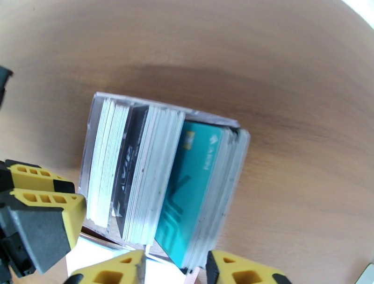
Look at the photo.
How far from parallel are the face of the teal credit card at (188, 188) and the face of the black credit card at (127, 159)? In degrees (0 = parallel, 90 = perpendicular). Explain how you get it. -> Normal (right, down, forward): (-0.75, -0.16, -0.64)
Other normal: (-0.72, -0.15, -0.67)
Result: 2 degrees
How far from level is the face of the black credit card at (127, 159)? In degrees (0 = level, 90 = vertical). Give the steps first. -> Normal (right, down, forward): (-0.72, -0.15, -0.67)
Up: (-0.02, 0.05, -1.00)
Result: 47 degrees
